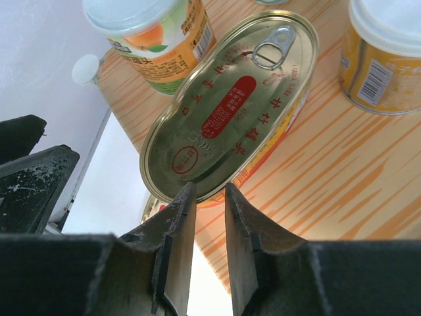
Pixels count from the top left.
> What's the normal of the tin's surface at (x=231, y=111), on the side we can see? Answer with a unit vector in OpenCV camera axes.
x=-0.30, y=-0.23, z=-0.92
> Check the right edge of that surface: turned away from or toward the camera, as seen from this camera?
toward the camera
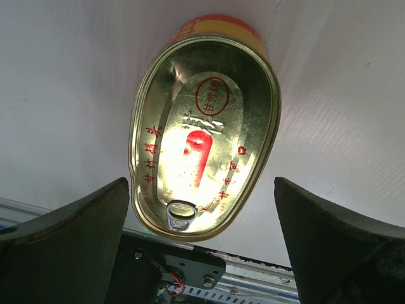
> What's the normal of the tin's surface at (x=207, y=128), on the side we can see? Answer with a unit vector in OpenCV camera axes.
x=-0.08, y=0.62, z=-0.78
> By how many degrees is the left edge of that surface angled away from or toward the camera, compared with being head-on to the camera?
away from the camera by 4°
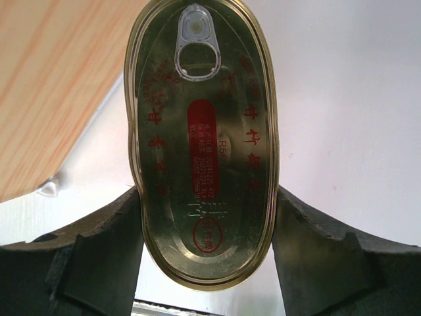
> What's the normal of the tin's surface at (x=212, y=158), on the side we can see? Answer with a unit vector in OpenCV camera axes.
x=-0.06, y=0.11, z=-0.99
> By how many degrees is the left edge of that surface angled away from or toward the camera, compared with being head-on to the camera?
away from the camera by 3°
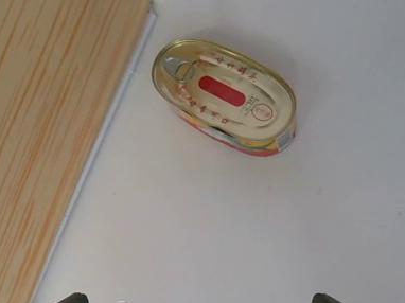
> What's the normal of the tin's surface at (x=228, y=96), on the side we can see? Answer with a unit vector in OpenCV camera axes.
x=-0.27, y=-0.32, z=-0.91
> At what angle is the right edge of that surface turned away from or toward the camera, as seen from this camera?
toward the camera by 14°
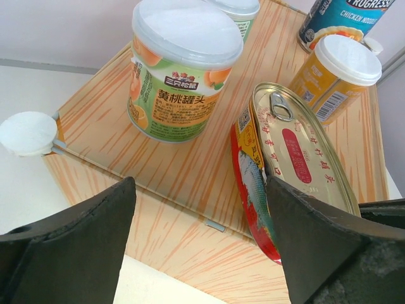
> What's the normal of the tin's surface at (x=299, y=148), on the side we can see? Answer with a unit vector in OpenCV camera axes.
x=0.29, y=-0.55, z=-0.78
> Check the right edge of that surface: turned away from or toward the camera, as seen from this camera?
away from the camera
